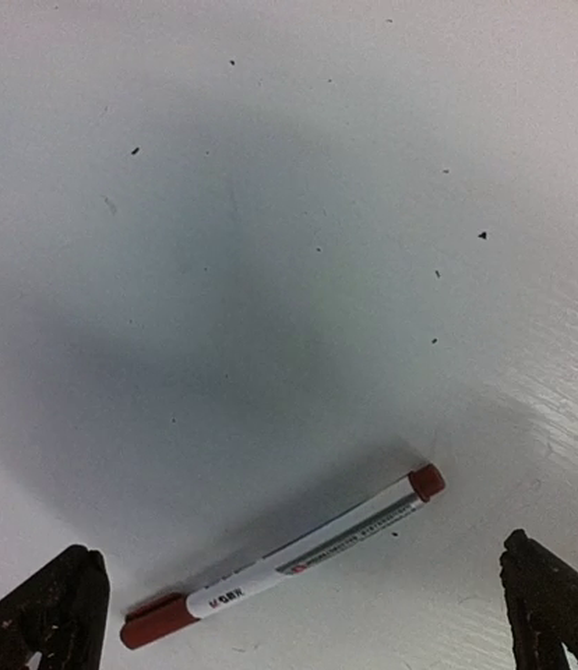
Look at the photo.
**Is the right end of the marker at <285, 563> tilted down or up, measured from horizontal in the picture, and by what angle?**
up by 27 deg

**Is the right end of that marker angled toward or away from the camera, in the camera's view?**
toward

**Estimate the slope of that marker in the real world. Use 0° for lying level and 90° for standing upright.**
1 deg

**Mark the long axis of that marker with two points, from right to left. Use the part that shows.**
<441, 475> and <120, 635>

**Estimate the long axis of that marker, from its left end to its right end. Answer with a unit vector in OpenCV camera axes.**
x=0.79, y=-0.57, z=-0.22

